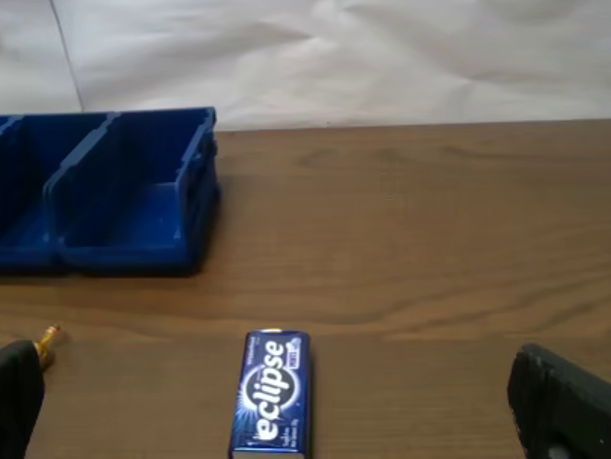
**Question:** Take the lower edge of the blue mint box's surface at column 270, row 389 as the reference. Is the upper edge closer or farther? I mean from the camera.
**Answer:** farther

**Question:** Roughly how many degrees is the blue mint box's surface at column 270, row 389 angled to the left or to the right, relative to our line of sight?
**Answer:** 5° left

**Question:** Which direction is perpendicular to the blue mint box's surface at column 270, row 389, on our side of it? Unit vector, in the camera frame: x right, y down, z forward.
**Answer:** [-0.03, -0.81, -0.58]

